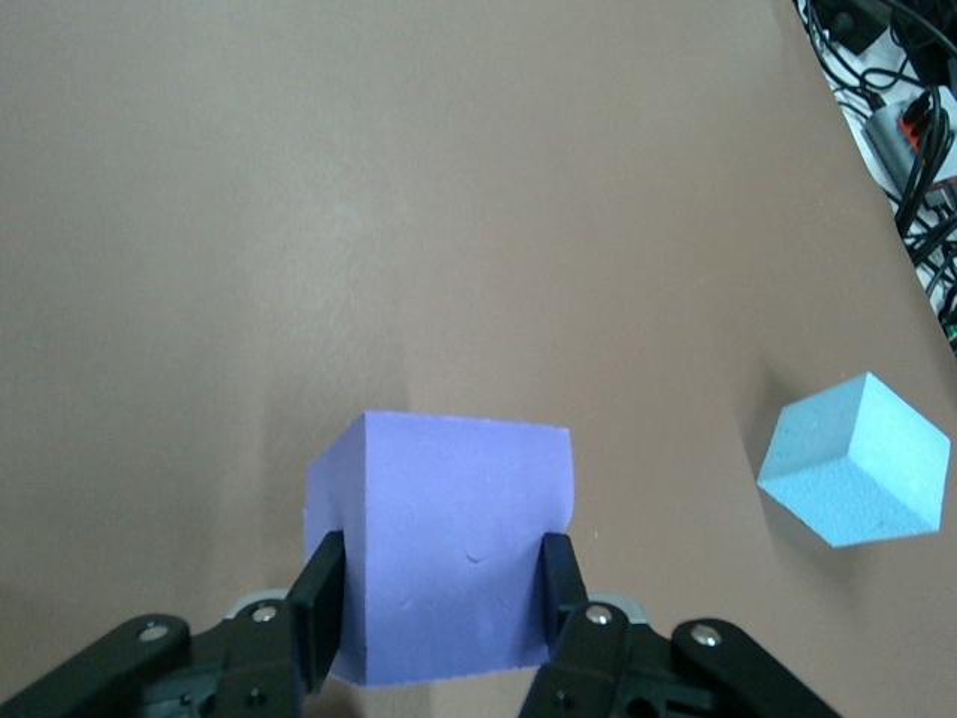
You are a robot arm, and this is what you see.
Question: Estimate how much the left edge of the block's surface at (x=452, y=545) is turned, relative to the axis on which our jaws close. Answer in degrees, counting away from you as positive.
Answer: -27

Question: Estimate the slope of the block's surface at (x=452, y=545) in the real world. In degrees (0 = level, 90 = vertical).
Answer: 8°

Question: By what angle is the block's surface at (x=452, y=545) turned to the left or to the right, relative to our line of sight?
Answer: To the right by 24°

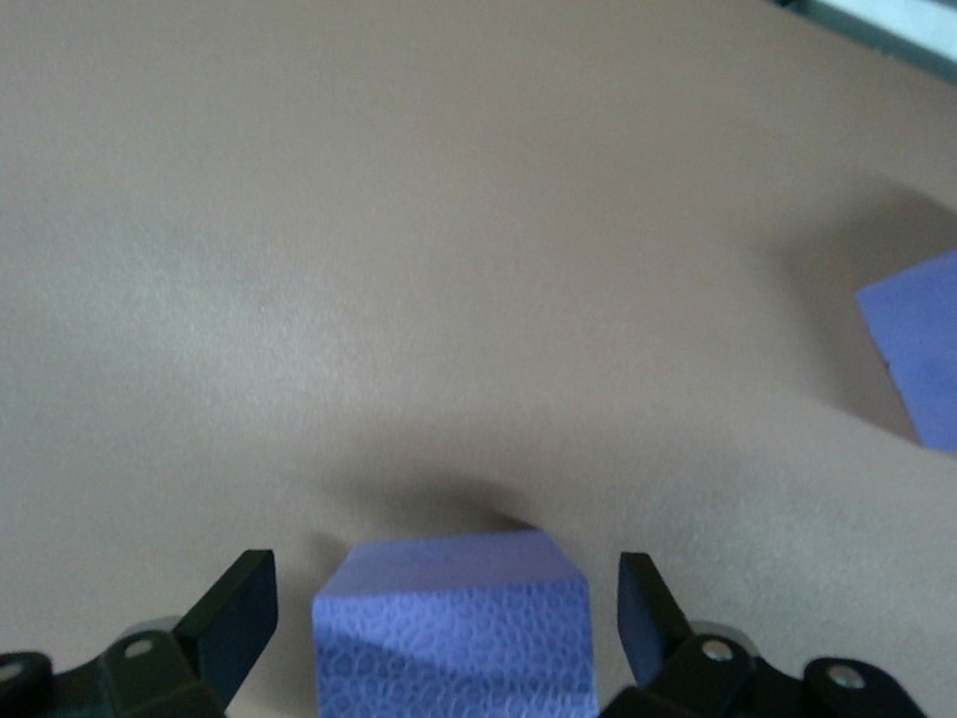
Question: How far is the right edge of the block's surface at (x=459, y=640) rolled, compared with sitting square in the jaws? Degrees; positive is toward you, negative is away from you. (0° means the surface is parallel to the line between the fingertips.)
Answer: -4

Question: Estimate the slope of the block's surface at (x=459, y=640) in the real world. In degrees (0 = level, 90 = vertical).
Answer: 1°

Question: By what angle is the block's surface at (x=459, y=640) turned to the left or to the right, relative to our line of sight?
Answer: To the right by 2°

